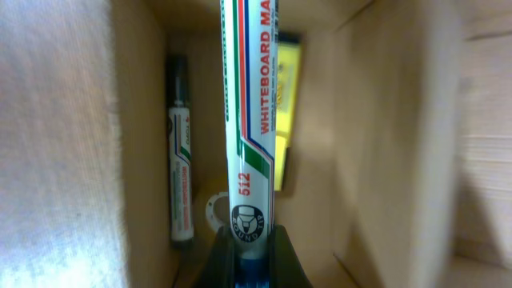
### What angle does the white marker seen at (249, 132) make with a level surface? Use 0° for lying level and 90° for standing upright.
9 deg

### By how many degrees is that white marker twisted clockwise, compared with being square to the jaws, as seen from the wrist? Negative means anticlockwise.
0

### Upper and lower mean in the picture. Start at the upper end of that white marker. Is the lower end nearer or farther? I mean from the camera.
farther

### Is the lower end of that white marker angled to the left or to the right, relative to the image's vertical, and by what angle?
0 deg

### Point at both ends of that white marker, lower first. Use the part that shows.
(250, 259) and (249, 0)

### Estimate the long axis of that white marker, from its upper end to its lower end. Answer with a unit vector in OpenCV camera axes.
x=0.00, y=0.96, z=0.27

